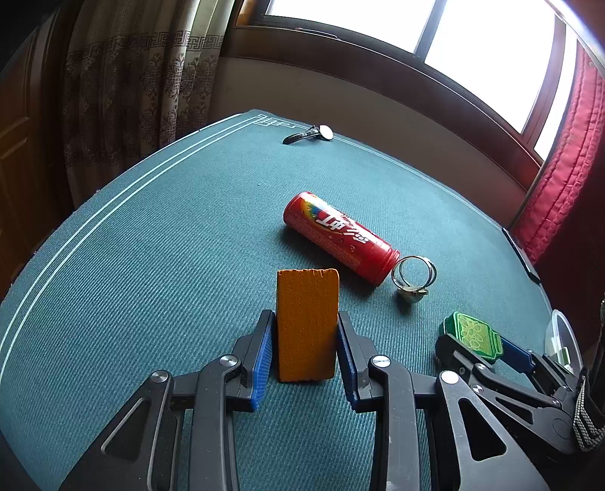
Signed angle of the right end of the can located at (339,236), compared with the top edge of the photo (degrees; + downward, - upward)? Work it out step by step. Ends: right (389,273); left (289,201)
Result: 35
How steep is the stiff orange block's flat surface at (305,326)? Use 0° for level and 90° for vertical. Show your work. Normal (right, down, forward): [0.10, -0.01, -1.00]
Up: [0.26, -0.69, -0.68]
Result: 45°
